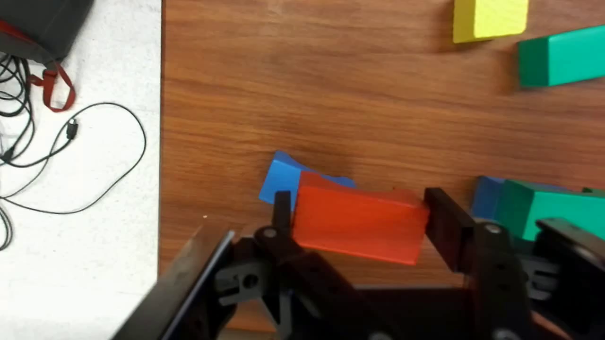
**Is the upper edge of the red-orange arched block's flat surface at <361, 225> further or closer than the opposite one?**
Closer

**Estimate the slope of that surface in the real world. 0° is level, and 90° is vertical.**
4°

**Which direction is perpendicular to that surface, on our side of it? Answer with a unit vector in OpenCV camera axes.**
(-0.04, 0.15, -0.99)

